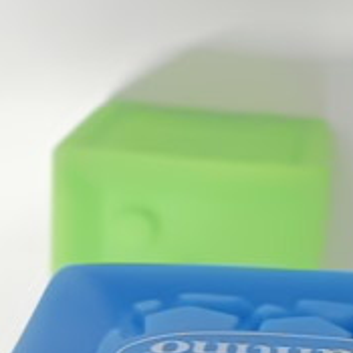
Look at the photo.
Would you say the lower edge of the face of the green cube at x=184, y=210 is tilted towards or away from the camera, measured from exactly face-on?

away

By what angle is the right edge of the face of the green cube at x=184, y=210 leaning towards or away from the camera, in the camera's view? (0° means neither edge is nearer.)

towards by 4 degrees

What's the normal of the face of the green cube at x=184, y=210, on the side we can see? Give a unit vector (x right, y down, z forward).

[-0.08, 0.27, -0.96]

